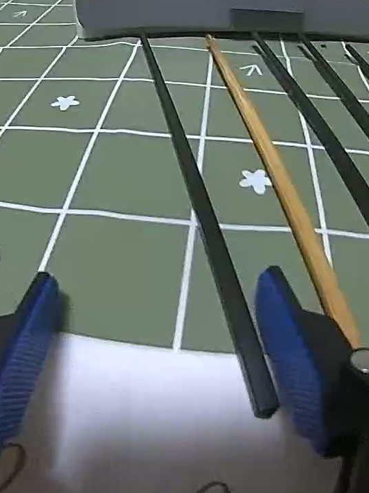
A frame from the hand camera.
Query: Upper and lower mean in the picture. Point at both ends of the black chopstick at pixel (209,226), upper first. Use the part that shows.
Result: (142,35) and (269,417)
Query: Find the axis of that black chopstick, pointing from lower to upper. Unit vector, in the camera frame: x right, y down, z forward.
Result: (-0.21, -0.77, 0.61)
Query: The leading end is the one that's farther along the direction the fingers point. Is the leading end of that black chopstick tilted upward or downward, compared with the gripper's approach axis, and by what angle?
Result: 26 degrees up
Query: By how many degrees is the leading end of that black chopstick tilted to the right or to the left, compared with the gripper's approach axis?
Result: 10 degrees left
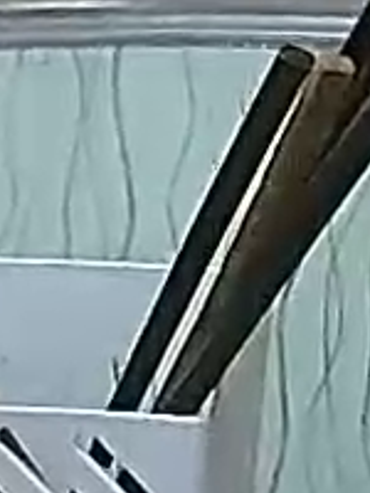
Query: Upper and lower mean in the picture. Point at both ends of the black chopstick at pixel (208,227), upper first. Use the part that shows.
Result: (301,47) and (120,410)
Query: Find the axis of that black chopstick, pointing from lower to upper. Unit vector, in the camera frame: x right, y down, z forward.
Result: (0.34, -0.75, -0.57)
